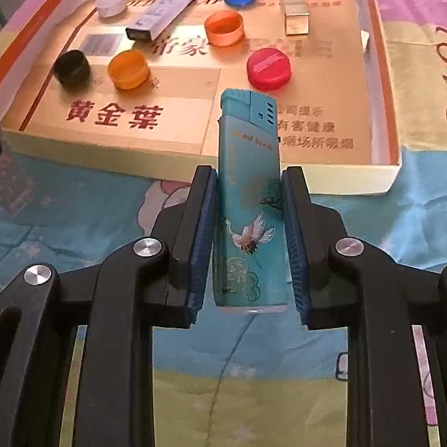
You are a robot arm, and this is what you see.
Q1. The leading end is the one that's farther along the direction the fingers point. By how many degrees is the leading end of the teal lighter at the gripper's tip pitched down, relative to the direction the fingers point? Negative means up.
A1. -41

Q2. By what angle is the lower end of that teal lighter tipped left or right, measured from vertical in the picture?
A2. 1 deg right

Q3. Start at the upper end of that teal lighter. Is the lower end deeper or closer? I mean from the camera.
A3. Closer

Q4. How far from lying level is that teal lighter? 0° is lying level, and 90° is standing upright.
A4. 10 deg

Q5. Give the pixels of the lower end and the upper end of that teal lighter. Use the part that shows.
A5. (x=251, y=310) and (x=249, y=89)

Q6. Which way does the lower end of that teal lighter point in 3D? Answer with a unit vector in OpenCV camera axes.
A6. [-0.02, 0.98, -0.21]

